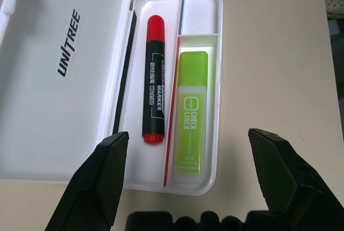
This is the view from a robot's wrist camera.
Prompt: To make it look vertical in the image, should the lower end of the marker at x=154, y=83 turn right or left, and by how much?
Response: Turn it right by 1°

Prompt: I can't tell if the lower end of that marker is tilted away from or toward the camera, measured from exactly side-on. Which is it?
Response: Toward the camera

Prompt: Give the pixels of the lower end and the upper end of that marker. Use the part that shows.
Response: x=152, y=144 and x=155, y=15

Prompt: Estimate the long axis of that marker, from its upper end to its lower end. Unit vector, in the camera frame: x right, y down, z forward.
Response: x=0.00, y=0.94, z=-0.35

